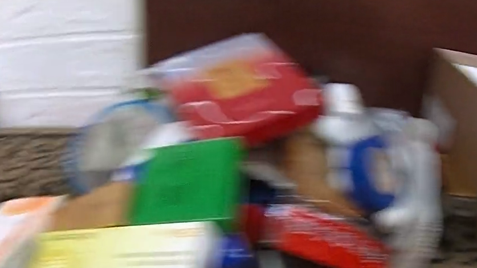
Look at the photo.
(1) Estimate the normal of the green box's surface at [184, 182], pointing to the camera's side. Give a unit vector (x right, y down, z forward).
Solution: (-0.27, -0.60, -0.75)
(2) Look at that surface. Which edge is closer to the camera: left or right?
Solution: the right edge
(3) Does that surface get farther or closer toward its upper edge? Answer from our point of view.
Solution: farther
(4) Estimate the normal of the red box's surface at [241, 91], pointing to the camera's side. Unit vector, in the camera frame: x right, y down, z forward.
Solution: (-0.15, -0.75, -0.65)
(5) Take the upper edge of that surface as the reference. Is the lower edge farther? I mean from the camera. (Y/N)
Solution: N
